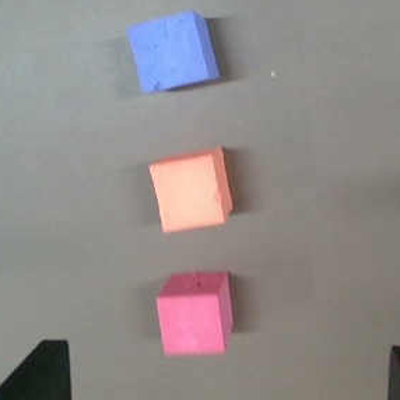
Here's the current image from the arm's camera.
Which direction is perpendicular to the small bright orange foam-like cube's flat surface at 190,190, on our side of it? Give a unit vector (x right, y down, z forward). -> x=-0.18, y=0.19, z=-0.96
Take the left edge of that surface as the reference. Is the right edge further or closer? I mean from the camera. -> Closer.
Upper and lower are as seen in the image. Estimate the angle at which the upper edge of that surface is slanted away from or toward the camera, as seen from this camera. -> Toward by 10 degrees.
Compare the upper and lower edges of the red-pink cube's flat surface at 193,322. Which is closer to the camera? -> Upper.
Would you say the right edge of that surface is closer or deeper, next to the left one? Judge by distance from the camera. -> Closer.
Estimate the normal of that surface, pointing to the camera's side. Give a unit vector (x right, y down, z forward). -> x=-0.20, y=0.23, z=-0.95
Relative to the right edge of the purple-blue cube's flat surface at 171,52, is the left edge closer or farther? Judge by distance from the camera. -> Farther.
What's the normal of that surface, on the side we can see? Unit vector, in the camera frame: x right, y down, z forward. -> x=-0.15, y=0.19, z=-0.97
